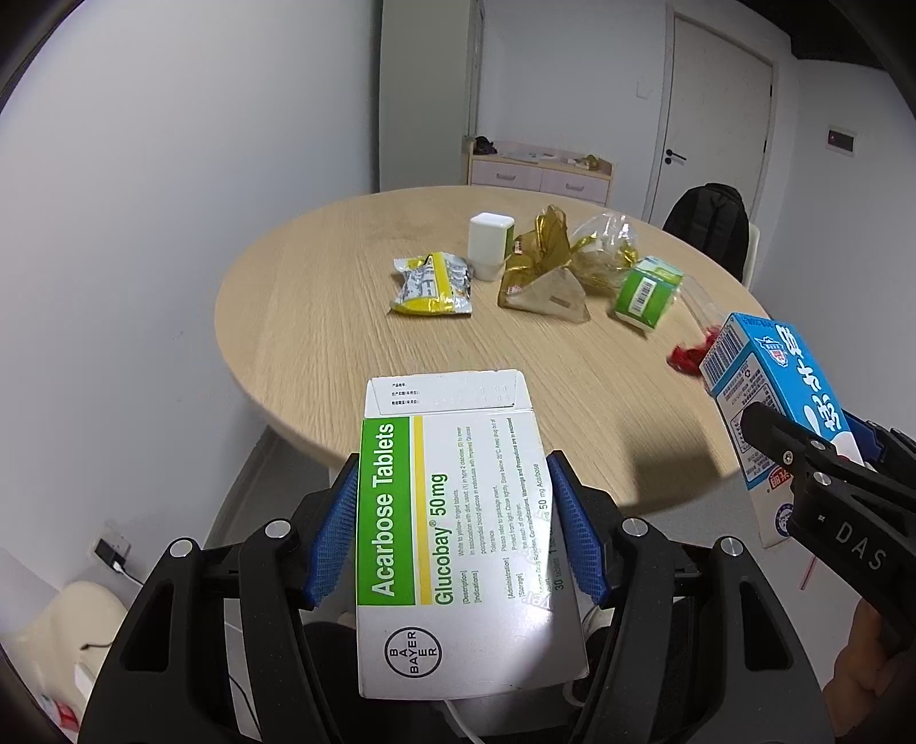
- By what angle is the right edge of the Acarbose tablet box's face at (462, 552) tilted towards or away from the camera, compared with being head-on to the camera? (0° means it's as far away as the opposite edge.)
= away by 2 deg
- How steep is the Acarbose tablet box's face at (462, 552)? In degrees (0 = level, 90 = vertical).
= 7 deg
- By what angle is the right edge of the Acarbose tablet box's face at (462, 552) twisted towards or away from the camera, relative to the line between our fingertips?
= 0 deg
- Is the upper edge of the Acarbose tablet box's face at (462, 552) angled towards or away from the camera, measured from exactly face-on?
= away
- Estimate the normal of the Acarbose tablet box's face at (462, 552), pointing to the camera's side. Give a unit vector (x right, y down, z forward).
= (0.02, -0.68, -0.74)
